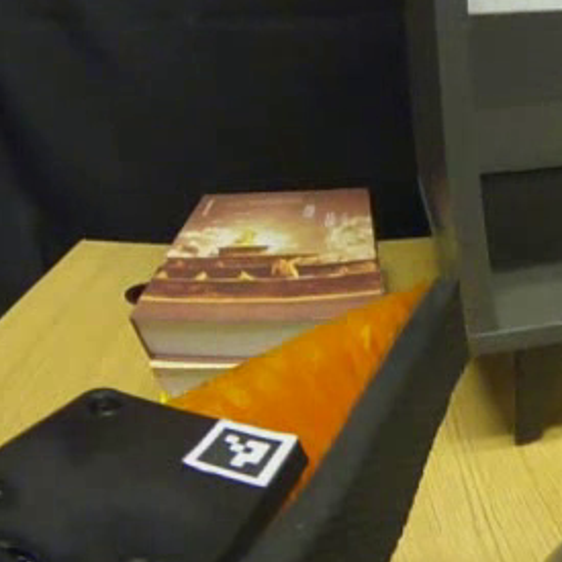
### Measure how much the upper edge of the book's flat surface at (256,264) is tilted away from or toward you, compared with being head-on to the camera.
61 degrees away

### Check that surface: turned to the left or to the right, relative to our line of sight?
left

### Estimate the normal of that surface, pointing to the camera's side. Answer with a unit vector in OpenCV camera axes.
(-0.16, -0.85, -0.50)

